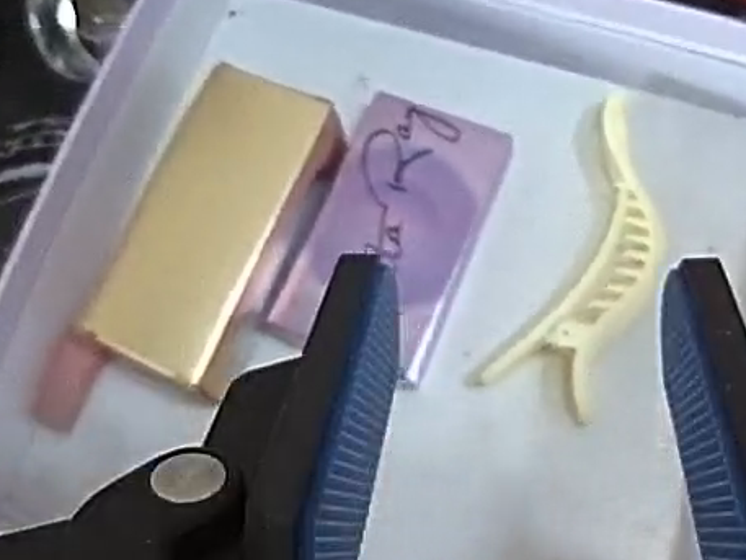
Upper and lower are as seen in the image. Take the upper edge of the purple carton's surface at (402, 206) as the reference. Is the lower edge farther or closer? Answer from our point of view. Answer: Closer.
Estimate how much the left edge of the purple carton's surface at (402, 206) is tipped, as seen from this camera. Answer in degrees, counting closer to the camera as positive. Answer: -6
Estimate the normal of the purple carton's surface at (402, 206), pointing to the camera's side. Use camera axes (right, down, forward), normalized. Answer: x=-0.12, y=-0.27, z=-0.95
